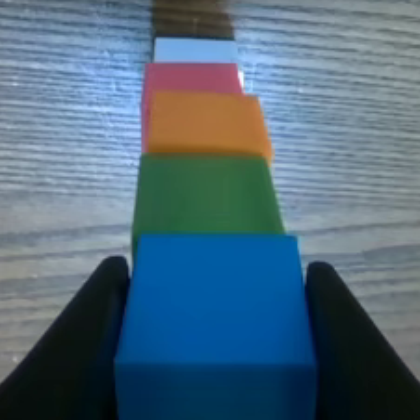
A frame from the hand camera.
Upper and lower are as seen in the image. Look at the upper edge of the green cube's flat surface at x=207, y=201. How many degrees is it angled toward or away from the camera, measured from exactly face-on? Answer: 48 degrees away
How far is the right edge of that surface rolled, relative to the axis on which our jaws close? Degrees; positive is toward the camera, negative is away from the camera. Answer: -4
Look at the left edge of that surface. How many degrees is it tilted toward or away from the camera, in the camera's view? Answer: 1 degree toward
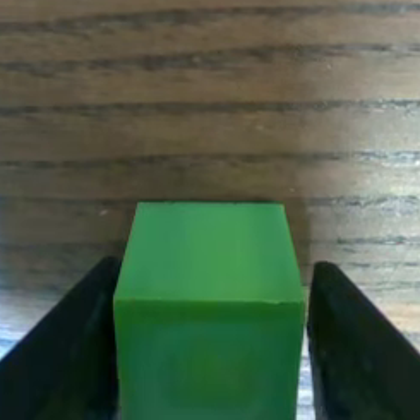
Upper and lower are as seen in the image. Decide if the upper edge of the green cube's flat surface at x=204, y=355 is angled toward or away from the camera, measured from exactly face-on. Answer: toward
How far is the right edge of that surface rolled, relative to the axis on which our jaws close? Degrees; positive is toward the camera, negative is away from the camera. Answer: -4
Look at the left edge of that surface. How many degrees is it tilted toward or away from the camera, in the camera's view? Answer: 1 degree away
